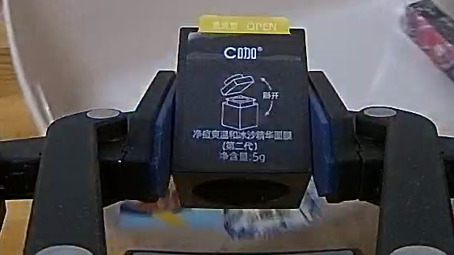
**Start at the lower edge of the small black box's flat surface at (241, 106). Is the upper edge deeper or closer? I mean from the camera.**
Deeper

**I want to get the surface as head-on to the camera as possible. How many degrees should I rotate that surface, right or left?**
Turn it 1° right

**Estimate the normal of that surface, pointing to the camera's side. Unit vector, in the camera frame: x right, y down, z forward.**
[-0.04, -0.45, -0.89]

